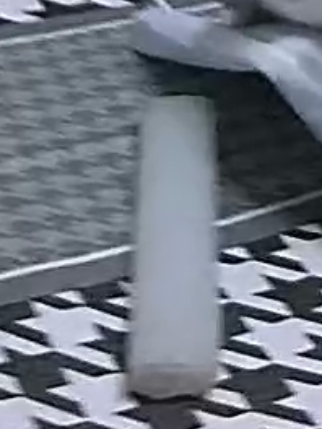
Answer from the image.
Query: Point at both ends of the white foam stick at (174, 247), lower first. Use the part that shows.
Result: (170, 399) and (177, 94)
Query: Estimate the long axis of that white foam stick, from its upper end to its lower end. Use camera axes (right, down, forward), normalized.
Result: x=-0.02, y=0.72, z=-0.69
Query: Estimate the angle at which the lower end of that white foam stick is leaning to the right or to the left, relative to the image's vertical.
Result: left by 1°
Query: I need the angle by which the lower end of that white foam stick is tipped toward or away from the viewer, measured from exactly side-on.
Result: toward by 43°
